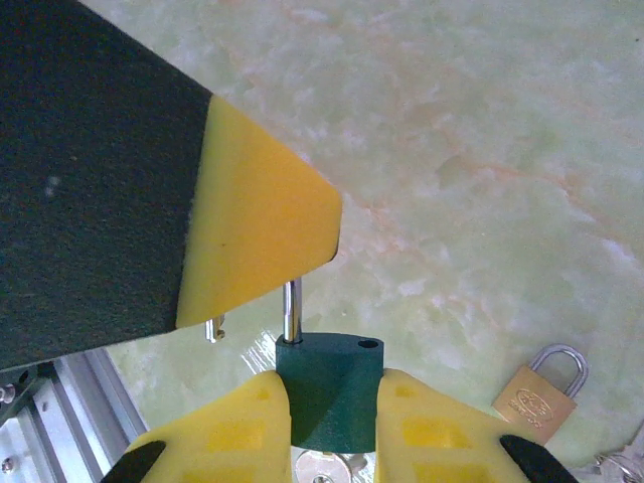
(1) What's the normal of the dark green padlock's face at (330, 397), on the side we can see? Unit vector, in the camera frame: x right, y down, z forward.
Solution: [-0.15, 0.06, -0.99]
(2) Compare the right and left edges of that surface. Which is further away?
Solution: Left.
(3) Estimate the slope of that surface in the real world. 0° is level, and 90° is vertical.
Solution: 21 degrees.
